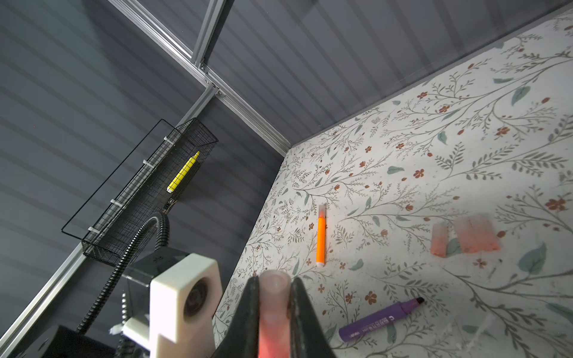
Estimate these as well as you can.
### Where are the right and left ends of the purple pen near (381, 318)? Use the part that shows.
(424, 299) and (340, 337)

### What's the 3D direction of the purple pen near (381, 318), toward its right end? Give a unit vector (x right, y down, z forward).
(0.69, -0.63, -0.37)

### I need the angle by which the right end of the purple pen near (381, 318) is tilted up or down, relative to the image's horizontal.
25° up

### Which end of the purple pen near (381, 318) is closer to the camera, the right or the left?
right

